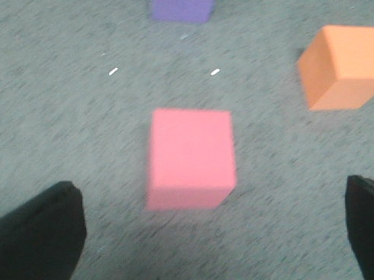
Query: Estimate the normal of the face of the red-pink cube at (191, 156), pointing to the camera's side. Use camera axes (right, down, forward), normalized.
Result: [0.15, -0.39, -0.91]
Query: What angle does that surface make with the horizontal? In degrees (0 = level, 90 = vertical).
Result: 1°
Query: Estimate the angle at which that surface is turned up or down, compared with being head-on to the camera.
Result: up by 21°
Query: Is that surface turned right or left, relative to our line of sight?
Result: right
